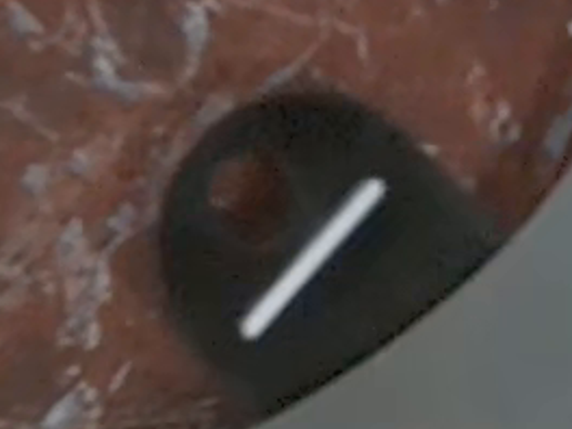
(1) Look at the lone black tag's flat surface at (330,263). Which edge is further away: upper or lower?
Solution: upper
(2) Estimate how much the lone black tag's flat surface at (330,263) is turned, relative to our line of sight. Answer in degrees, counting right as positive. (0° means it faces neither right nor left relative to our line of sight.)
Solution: -3
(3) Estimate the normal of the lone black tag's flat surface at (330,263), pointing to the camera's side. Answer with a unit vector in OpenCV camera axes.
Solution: (-0.09, -0.18, -0.98)
